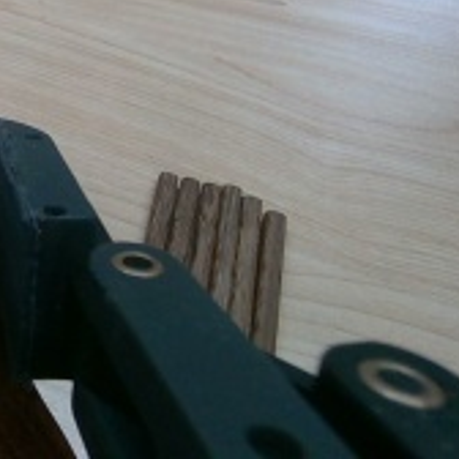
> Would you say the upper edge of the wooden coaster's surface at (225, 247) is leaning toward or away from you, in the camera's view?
away
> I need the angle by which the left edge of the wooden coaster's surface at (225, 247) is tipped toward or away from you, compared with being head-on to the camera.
toward by 23 deg
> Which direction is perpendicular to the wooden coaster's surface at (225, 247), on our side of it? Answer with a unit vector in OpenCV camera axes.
(0.34, -0.54, -0.77)
